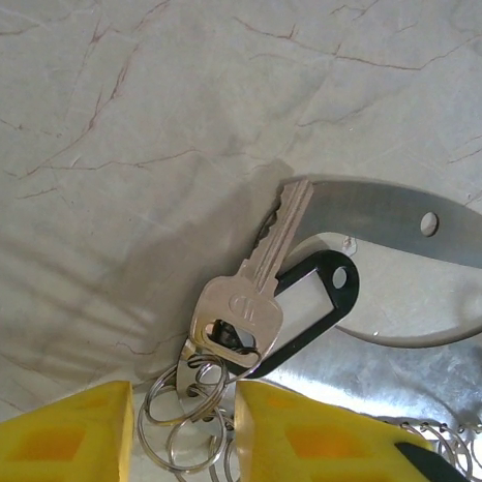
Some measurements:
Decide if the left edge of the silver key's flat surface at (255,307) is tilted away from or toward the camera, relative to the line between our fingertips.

toward the camera

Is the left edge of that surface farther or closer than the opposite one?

closer

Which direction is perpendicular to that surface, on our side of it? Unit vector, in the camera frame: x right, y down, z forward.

[0.38, -0.10, -0.92]

